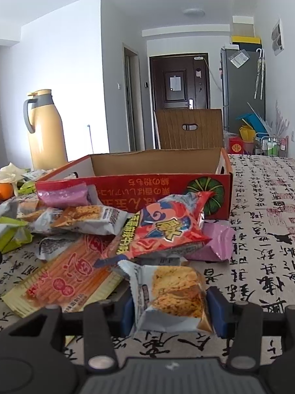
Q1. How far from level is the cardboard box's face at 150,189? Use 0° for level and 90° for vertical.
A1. 87 degrees

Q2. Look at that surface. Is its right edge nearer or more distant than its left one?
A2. nearer

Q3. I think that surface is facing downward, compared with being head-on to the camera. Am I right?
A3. yes

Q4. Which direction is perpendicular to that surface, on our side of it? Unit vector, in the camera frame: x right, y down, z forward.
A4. [-0.22, 0.39, -0.89]

